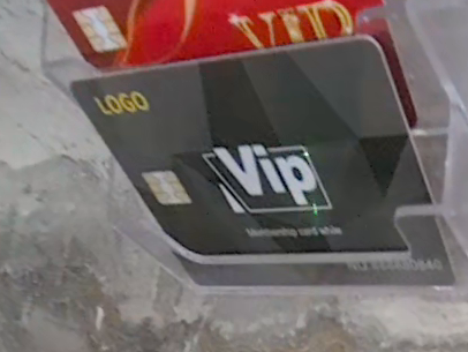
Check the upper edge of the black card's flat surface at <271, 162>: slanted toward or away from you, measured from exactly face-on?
toward
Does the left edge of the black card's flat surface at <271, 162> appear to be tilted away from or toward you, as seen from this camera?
away
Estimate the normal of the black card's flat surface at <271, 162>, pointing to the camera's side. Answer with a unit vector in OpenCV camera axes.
(-0.49, 0.60, -0.64)
